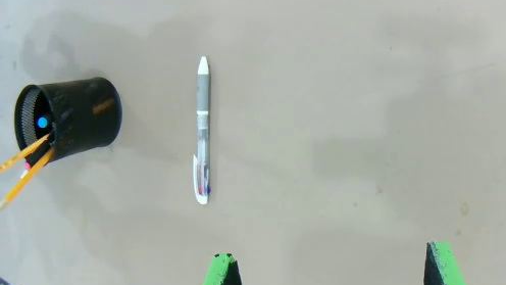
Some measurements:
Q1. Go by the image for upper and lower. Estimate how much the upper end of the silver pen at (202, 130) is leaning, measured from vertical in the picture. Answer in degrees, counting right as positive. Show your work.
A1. Ends: upper (205, 56); lower (202, 203)
Result: 1

